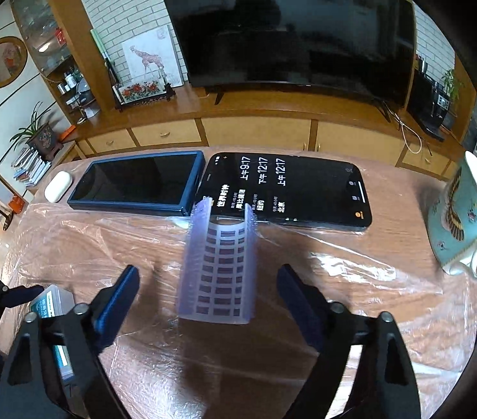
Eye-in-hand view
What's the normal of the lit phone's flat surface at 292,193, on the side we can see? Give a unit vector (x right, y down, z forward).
(-0.10, -0.56, -0.83)
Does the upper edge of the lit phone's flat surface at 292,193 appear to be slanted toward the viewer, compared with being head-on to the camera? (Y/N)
N
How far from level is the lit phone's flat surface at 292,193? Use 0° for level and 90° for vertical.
0°.
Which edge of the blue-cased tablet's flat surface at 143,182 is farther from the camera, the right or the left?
The left edge.
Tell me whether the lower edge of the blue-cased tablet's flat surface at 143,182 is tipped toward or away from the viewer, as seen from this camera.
Toward the viewer.
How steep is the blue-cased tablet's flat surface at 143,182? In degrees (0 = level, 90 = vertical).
1°.
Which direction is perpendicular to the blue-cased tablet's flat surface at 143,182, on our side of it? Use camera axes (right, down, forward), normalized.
(-0.08, -0.54, -0.84)
